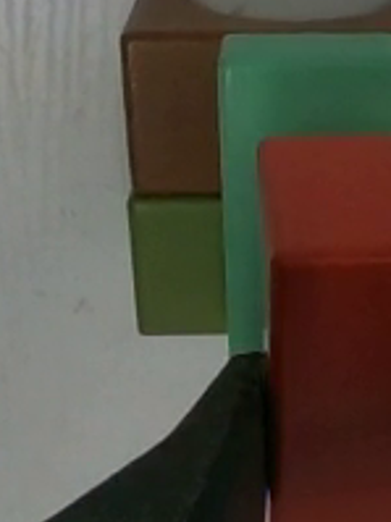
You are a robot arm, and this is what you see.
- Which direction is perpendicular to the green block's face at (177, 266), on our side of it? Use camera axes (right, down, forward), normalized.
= (-0.08, 0.50, -0.86)
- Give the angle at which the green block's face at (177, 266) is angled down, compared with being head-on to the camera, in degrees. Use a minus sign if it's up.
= 30
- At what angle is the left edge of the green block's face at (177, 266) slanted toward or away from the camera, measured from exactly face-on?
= 6 deg away
